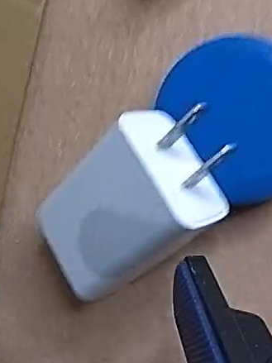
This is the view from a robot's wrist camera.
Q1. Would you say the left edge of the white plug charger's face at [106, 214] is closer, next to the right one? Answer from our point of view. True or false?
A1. False

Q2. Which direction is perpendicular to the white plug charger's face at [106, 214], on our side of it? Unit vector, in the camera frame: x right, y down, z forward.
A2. (-0.62, 0.13, -0.77)

